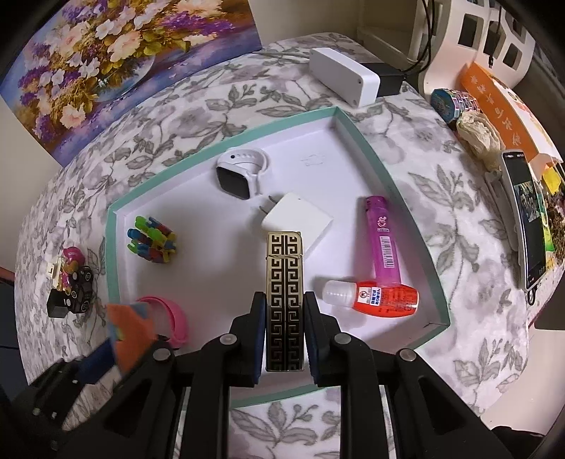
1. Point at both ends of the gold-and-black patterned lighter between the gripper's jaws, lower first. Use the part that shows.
(284, 371) and (284, 231)
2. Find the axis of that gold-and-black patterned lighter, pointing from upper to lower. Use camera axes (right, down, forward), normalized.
[0.00, 0.94, -0.35]
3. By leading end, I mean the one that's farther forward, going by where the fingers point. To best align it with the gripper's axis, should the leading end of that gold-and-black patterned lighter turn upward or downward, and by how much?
turn it 58° down
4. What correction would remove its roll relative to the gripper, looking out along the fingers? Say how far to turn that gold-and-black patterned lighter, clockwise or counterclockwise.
0°
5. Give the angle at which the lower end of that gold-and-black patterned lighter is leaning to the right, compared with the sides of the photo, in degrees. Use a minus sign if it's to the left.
0
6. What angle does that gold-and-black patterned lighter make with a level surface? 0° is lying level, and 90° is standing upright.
2°
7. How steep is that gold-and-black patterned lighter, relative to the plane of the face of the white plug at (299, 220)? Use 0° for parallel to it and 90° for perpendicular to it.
2°
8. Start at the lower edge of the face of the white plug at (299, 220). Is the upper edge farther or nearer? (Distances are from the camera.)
farther
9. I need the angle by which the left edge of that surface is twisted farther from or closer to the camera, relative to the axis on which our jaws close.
8° farther
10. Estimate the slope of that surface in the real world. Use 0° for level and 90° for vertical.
1°
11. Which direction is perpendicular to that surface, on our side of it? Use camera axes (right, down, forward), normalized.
[-0.13, -0.32, -0.94]
